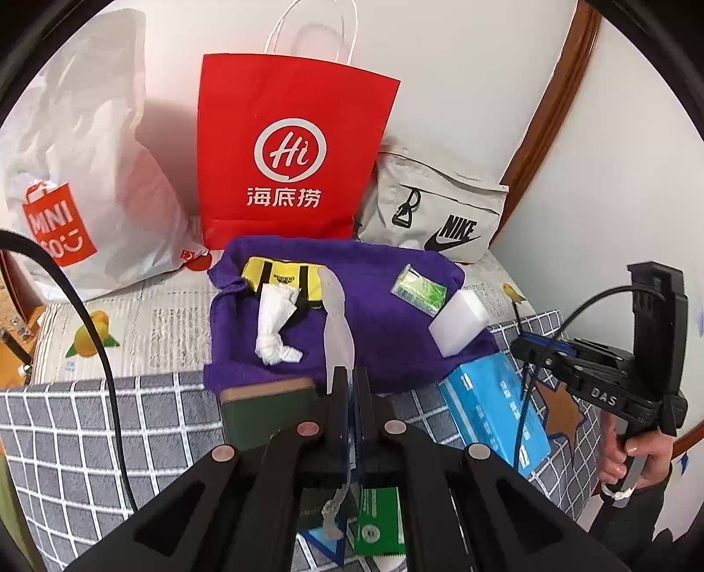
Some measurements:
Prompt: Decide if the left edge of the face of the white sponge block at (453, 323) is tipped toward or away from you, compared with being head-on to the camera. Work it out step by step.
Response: Normal (right, down, forward): (-0.87, 0.07, -0.48)
Result: away

